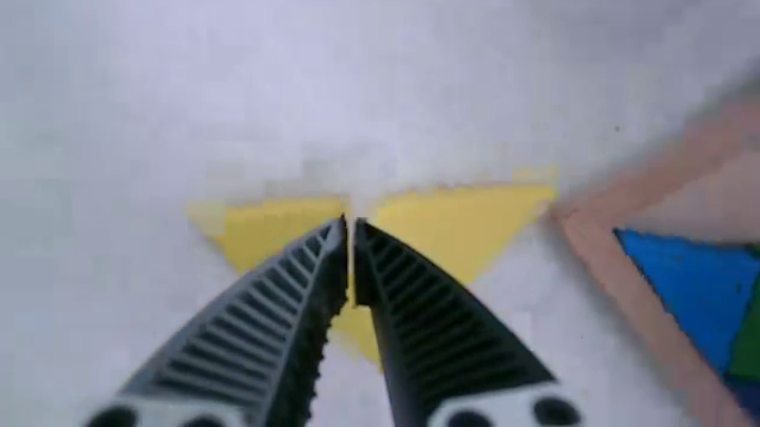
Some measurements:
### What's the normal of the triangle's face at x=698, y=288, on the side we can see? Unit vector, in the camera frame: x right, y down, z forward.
[-0.20, 0.44, -0.87]

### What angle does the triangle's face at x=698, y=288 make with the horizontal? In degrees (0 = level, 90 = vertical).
8 degrees

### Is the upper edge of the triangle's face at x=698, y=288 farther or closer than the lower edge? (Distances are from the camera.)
Closer

